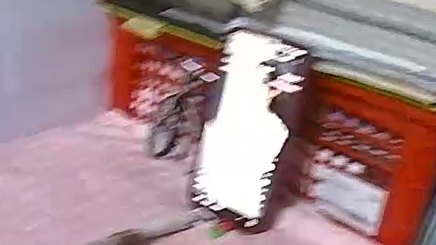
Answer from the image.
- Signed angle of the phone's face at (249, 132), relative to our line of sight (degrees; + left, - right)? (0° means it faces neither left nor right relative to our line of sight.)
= 32
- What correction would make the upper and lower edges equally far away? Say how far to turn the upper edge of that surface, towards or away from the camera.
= Turn it away from the camera by 1 degree
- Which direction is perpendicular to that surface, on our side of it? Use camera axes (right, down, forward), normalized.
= [-0.58, 0.00, -0.82]
